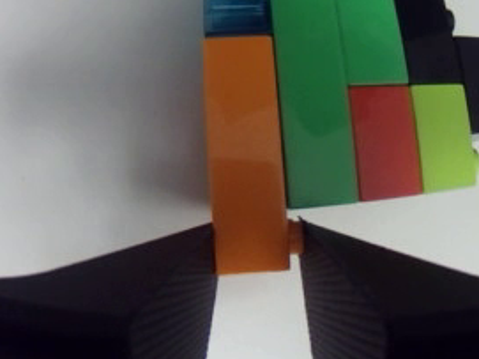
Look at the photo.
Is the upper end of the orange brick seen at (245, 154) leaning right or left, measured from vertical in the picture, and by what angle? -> Left by 5 deg
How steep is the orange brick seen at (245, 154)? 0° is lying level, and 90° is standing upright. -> 2 deg
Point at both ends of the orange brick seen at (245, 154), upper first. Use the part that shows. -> (235, 35) and (256, 272)
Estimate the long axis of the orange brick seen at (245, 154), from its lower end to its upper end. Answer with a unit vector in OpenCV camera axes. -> (-0.09, -1.00, 0.05)
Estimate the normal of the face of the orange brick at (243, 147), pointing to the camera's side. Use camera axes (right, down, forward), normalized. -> (-0.04, -0.04, -1.00)
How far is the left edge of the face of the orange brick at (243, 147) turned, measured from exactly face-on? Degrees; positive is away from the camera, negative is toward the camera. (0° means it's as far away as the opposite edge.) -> 2
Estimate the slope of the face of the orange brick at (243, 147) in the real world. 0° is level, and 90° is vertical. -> 12 deg
